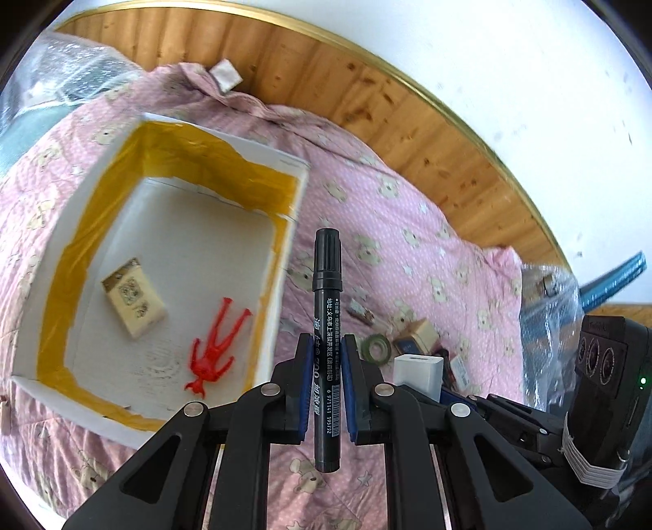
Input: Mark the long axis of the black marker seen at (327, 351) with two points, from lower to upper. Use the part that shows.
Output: (325, 472) and (327, 228)
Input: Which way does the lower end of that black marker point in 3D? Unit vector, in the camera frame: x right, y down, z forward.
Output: x=-0.01, y=0.96, z=-0.28
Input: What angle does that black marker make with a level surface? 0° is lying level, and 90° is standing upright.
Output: 10 degrees
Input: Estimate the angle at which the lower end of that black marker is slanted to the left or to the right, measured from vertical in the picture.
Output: 0 degrees
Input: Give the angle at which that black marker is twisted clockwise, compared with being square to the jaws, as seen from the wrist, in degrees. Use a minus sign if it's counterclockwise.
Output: 0
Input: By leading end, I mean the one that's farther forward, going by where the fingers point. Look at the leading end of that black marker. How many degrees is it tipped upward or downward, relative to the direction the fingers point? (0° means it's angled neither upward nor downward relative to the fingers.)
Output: upward by 61 degrees
